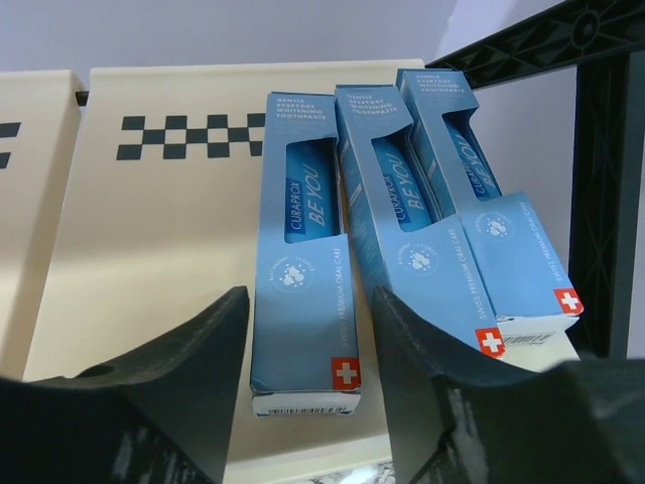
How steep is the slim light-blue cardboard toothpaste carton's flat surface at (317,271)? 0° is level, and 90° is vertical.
2°.
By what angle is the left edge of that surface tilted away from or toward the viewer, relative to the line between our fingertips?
Toward the viewer by 8°.
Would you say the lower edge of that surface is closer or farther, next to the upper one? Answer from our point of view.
Closer.
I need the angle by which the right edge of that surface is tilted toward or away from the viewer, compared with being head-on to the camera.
Away from the viewer by 7°.
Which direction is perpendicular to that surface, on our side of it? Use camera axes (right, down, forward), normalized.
x=0.12, y=-0.58, z=-0.81
